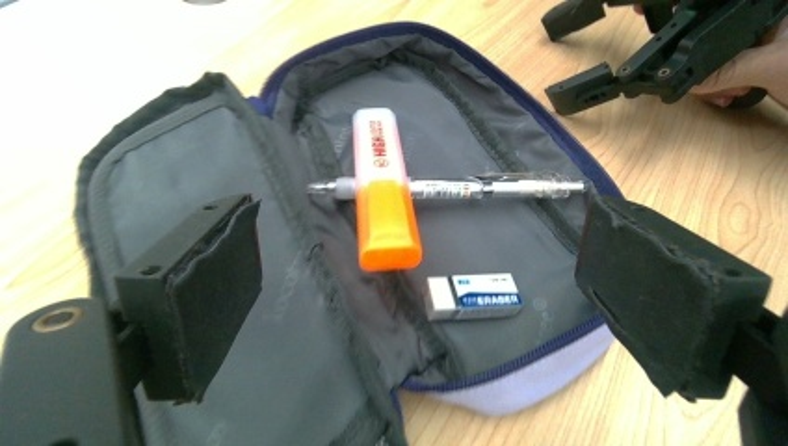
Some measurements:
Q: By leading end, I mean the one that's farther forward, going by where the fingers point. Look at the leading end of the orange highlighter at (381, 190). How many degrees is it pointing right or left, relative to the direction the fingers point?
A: left by 7 deg
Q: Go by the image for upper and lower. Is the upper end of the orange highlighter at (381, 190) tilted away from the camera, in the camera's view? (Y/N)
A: Y
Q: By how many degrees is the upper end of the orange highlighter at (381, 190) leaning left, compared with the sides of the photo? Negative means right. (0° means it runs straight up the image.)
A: 8
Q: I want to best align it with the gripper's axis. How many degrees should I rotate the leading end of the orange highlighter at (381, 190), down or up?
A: turn it down by 25 deg
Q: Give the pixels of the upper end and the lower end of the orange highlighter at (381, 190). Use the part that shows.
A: (370, 108) and (392, 270)
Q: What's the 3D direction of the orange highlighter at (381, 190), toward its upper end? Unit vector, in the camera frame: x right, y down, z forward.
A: [-0.10, -0.68, 0.73]
